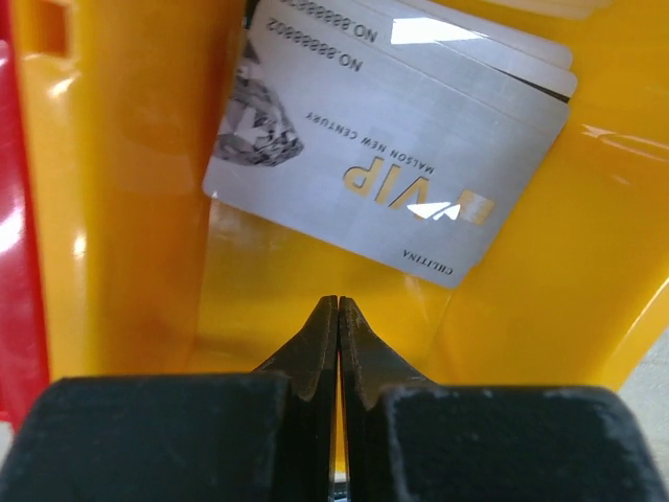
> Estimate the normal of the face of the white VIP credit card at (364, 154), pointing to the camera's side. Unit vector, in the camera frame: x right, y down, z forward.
(0.05, 0.44, -0.90)
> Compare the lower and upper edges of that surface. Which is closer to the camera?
The upper edge.
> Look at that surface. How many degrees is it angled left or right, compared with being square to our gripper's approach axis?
Right by 4°.
